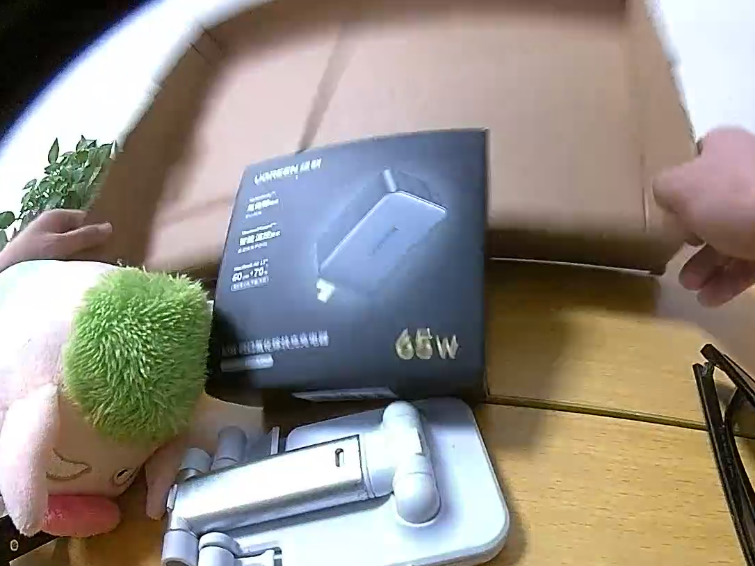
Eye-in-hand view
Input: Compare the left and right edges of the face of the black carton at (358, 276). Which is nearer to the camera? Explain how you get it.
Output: Normal (right, down, forward): (-0.25, -0.31, -0.92)
Result: right
